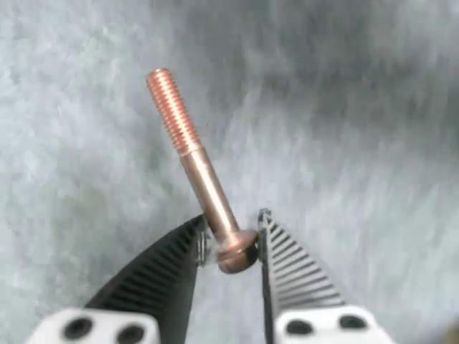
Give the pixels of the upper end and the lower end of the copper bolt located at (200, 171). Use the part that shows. (154, 70) and (245, 269)
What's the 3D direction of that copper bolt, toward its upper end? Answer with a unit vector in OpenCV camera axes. (-0.42, -0.91, -0.01)
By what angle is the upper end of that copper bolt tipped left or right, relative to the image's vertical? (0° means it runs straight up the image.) left by 25 deg
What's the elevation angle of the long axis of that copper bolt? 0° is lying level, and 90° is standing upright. 13 deg
